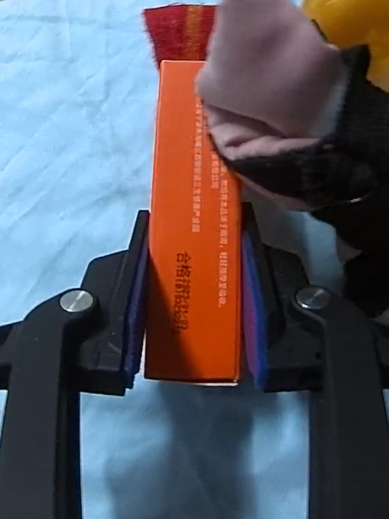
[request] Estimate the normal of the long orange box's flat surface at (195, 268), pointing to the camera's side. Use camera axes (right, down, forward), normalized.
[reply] x=-0.02, y=-0.10, z=-0.99
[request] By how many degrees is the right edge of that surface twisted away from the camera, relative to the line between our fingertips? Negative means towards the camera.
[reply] -2
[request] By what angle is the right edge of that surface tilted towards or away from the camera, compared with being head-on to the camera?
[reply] Towards by 1°.
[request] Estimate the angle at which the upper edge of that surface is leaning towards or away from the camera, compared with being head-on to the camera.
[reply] Away by 4°.
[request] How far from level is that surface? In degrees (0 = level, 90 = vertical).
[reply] 12°.
